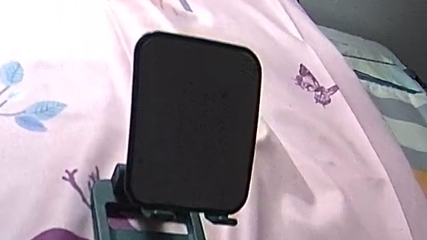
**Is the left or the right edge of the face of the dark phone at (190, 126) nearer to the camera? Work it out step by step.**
Normal (right, down, forward): [0.43, 0.13, -0.89]
Result: left

